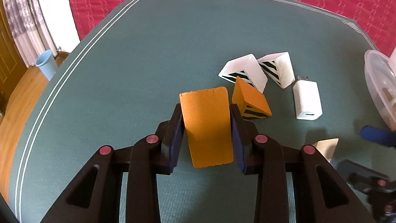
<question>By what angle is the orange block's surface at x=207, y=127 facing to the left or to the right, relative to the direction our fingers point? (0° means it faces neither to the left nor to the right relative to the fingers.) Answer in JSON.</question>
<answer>{"direction": "right", "degrees": 6}</answer>
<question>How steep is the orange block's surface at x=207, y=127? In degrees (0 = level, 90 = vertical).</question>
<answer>50 degrees.</answer>
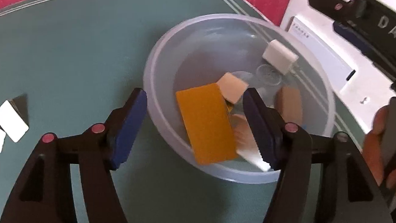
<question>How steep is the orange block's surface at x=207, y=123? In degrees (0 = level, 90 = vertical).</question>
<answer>14 degrees.</answer>
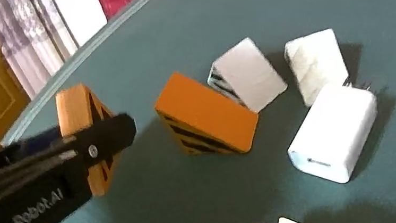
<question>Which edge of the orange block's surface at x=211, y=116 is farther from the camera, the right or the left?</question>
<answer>The right edge.</answer>
